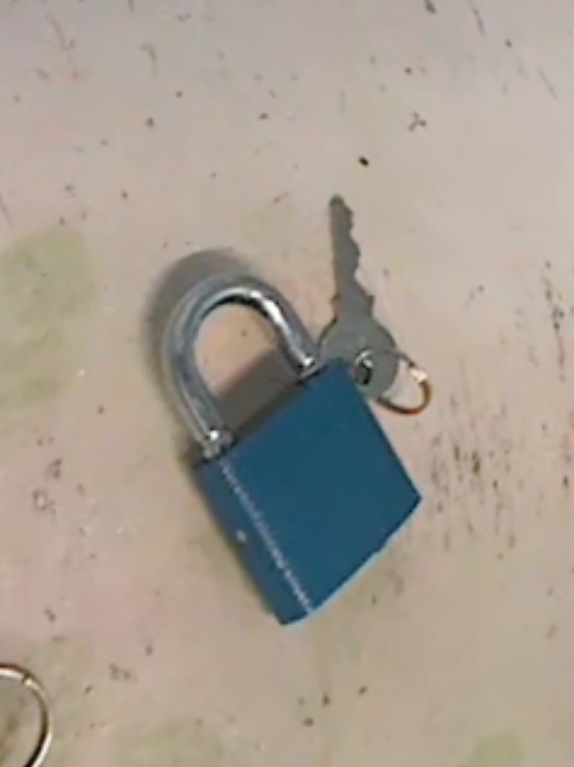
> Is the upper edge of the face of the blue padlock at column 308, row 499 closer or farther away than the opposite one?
Farther away
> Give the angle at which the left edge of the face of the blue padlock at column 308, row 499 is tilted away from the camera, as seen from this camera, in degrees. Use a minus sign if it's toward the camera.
-31
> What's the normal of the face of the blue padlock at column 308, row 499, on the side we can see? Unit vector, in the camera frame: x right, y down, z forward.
[0.51, -0.18, -0.84]
